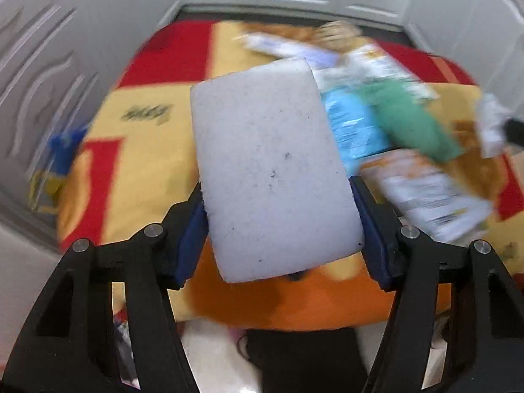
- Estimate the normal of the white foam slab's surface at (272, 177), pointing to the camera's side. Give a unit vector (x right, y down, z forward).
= (-0.11, -0.13, -0.99)
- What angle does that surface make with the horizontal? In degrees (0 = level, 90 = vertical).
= 18°
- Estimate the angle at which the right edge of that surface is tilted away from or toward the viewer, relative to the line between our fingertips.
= Toward the viewer by 3°
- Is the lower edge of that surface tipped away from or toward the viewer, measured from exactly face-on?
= Toward the viewer
